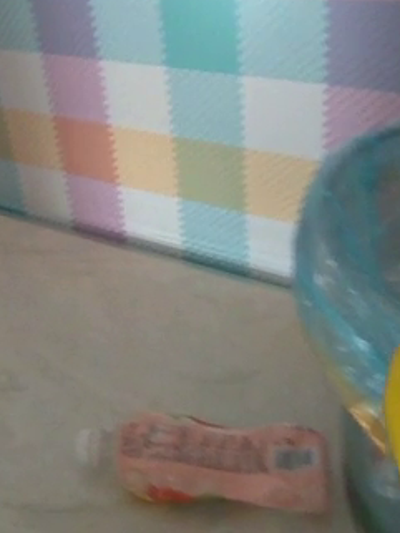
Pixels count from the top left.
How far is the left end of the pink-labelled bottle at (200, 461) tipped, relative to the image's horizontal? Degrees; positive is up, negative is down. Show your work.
Ends: left (77, 452); right (330, 471)
Result: 4

